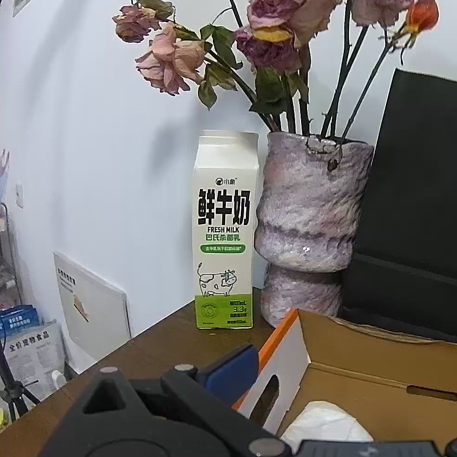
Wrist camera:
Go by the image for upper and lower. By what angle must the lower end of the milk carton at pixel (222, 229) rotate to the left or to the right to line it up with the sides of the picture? turn it right by 1°
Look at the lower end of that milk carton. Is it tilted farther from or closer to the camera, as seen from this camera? farther
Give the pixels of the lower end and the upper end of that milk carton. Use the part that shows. (224, 328) and (229, 130)
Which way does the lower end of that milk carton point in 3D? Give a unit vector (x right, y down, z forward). (-0.02, 0.97, 0.25)
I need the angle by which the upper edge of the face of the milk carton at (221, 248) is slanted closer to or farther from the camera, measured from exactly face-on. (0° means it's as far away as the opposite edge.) closer by 19°
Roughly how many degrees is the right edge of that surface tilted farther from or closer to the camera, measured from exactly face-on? closer by 1°
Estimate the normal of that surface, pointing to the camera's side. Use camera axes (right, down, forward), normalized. (0.00, 0.28, -0.96)
